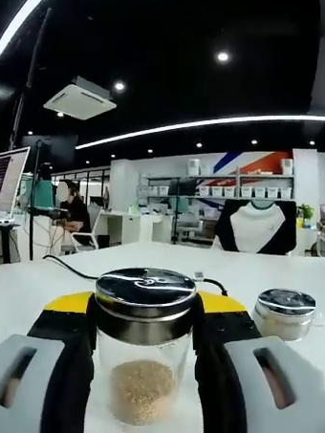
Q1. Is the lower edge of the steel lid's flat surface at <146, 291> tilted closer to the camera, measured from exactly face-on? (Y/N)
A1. Y

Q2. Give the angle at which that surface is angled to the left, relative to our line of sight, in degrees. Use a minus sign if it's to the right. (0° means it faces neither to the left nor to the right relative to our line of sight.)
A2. -8

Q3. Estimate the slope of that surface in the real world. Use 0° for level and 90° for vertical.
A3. 8°

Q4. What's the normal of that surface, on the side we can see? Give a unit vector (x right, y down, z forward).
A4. x=0.08, y=-0.98, z=-0.18

